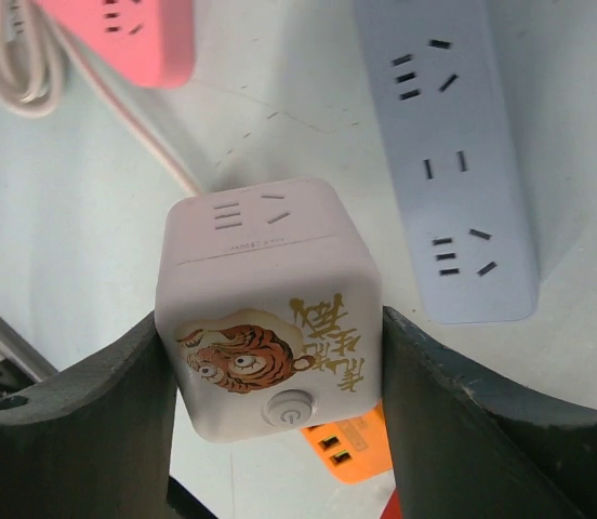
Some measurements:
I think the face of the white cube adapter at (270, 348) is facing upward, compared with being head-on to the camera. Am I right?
no
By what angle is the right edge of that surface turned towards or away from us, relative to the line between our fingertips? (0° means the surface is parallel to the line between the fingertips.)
away by 7°
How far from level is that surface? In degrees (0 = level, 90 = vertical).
39°
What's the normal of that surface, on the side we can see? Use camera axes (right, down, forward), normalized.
(0.15, 0.44, -0.89)
